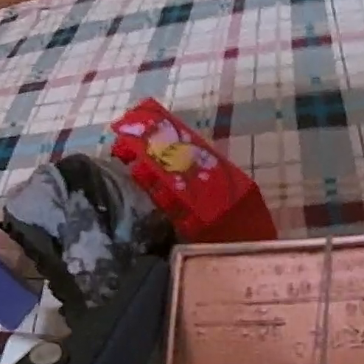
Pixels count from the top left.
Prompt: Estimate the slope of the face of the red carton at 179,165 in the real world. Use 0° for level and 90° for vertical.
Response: 4 deg

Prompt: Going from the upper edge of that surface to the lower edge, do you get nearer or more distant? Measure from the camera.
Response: Nearer

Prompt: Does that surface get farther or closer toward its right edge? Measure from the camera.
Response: Closer

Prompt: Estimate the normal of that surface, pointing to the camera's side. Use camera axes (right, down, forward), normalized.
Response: x=-0.35, y=-0.57, z=-0.74

